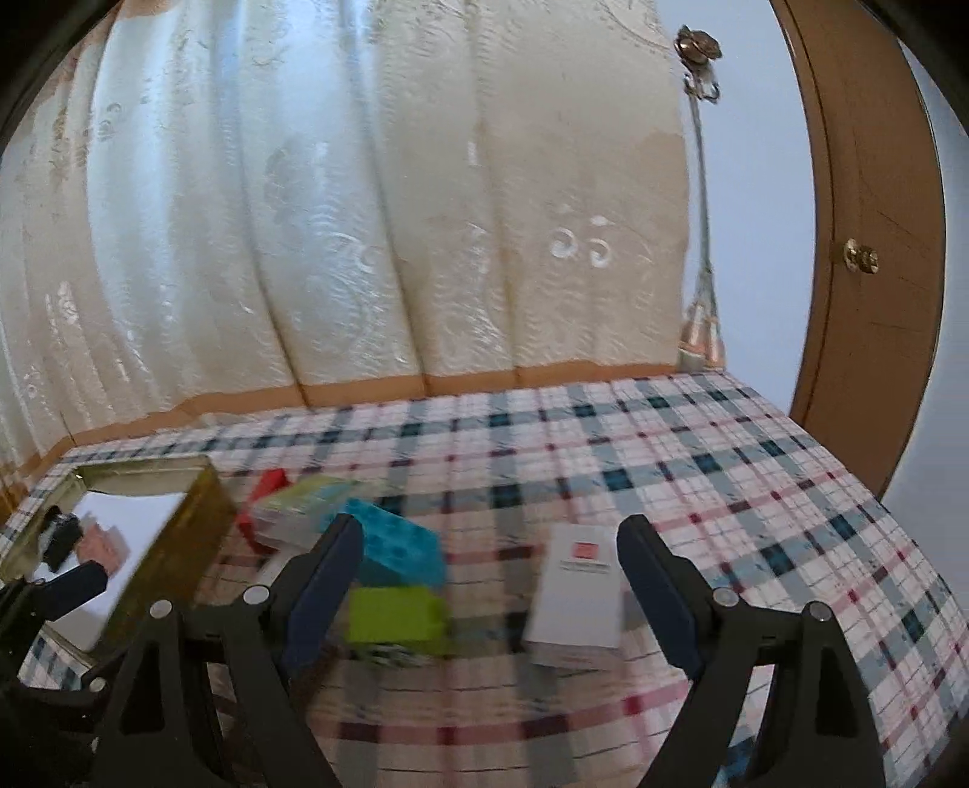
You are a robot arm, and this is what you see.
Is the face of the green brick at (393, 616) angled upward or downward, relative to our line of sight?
upward
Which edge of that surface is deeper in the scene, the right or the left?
the left edge
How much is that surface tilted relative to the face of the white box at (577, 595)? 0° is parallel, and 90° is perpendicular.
1 deg
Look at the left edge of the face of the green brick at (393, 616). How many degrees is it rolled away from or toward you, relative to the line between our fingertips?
away from me by 5 deg
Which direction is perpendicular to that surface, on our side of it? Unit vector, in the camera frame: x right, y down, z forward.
x=-0.08, y=-0.89, z=-0.45
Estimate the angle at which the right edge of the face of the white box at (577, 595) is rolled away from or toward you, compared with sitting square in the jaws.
toward me by 5 deg
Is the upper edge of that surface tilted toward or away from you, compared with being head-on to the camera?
away from me
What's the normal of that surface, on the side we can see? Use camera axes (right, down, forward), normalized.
x=-0.08, y=-0.90, z=-0.44
